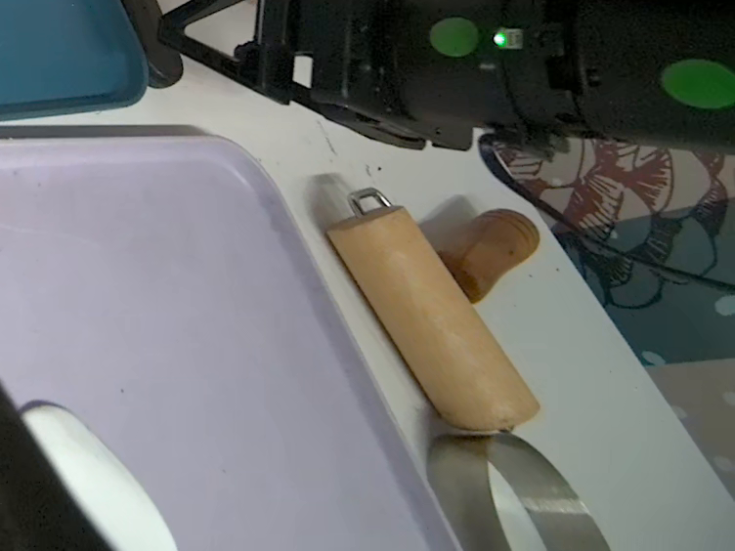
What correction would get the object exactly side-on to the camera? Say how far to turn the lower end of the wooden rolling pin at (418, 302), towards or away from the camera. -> Turn it 10 degrees towards the camera.
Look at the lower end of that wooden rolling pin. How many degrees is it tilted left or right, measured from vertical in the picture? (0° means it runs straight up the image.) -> 33 degrees right.
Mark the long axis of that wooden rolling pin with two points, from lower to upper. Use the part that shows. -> (503, 431) and (348, 195)
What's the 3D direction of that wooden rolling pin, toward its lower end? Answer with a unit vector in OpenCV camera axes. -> (0.43, 0.89, 0.14)
